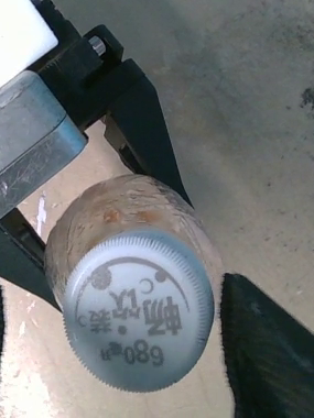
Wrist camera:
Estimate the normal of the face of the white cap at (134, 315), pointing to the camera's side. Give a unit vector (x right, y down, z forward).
x=0.01, y=0.12, z=-0.99

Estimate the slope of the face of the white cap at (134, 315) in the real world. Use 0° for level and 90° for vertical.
9 deg

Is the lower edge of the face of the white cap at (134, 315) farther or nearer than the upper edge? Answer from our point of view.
farther

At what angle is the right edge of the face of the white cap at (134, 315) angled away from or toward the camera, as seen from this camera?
toward by 3 deg

